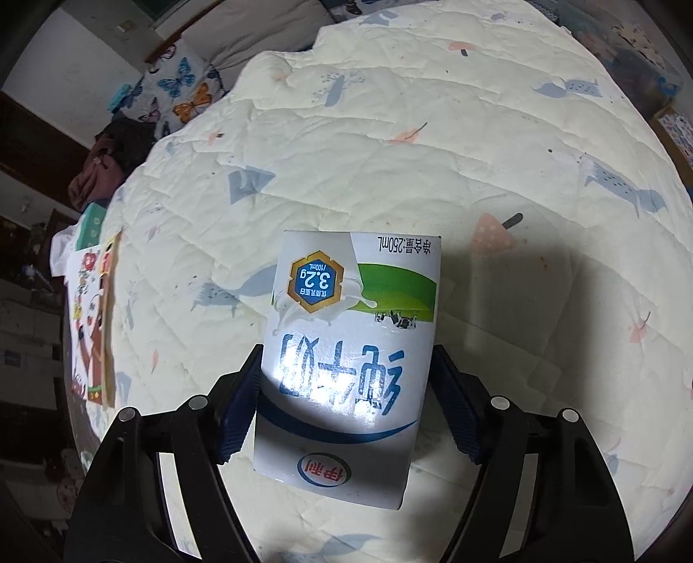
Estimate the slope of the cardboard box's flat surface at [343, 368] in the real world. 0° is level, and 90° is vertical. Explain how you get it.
Normal (right, down, forward): [-0.26, -0.27, -0.93]
Up: [-0.34, -0.22, -0.92]
Result: 5°.
